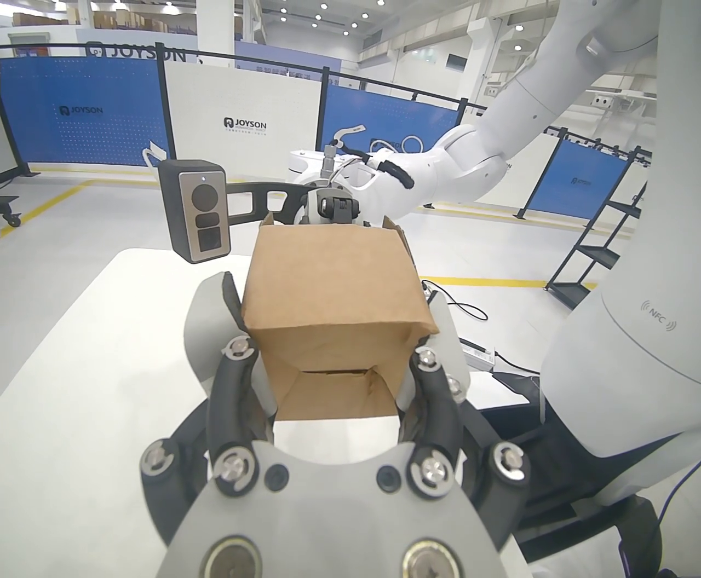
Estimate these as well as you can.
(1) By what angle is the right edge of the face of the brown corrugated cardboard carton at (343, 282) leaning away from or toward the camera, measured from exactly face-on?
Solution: away from the camera by 5°
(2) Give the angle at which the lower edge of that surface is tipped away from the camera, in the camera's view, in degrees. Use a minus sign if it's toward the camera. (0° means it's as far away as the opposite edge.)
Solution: -40
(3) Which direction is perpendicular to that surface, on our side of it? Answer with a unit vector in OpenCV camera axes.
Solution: x=0.09, y=-0.63, z=-0.77
